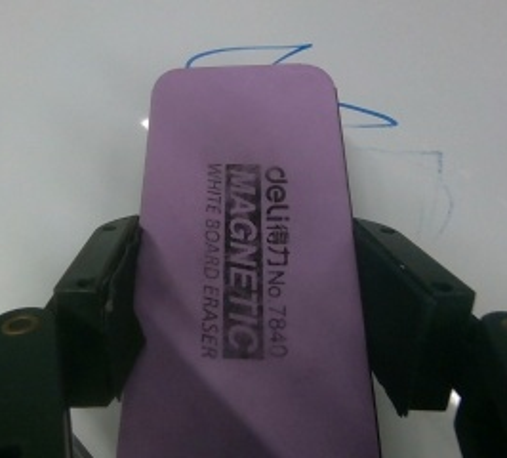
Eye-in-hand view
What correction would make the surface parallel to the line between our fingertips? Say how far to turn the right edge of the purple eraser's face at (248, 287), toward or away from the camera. turn it away from the camera by 5 deg
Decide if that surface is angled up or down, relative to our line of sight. up
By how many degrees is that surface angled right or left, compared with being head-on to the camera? right by 1 deg
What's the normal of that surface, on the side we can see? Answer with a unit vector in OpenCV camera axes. (0.03, -0.34, -0.94)
